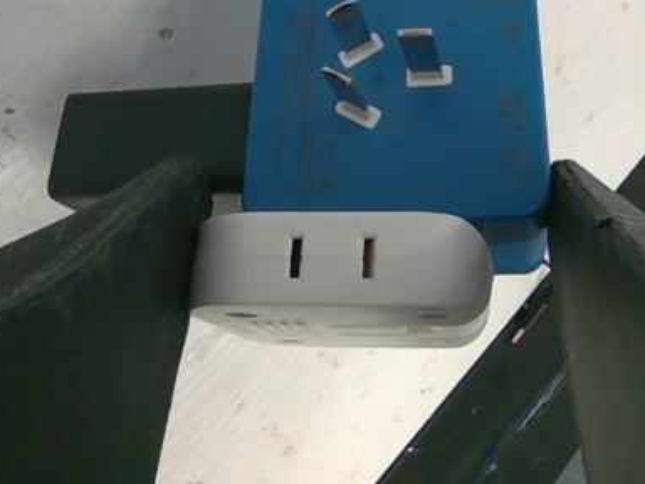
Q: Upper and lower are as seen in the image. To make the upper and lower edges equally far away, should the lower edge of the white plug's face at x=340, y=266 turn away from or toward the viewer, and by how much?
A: turn it 9° away from the viewer
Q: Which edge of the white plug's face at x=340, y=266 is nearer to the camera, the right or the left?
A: right
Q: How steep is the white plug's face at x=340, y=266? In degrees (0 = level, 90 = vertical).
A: 59°
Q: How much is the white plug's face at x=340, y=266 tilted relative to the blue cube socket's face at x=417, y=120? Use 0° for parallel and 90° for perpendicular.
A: 2°
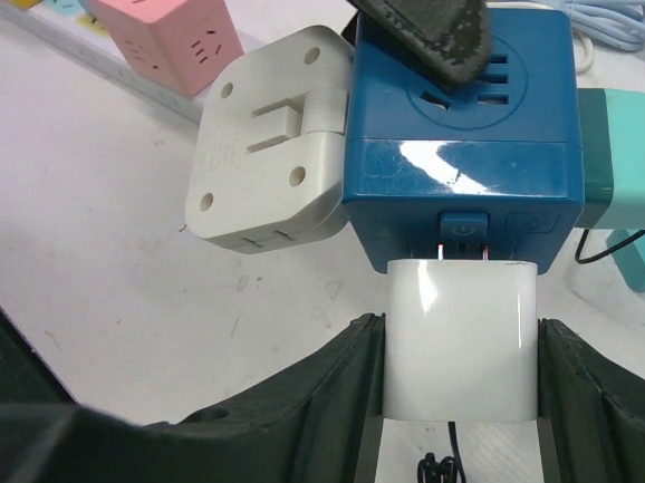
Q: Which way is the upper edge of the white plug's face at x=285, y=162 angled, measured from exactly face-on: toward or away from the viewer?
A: away
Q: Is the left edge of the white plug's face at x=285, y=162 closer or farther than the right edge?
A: farther
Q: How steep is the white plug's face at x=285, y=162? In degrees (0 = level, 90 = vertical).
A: 31°
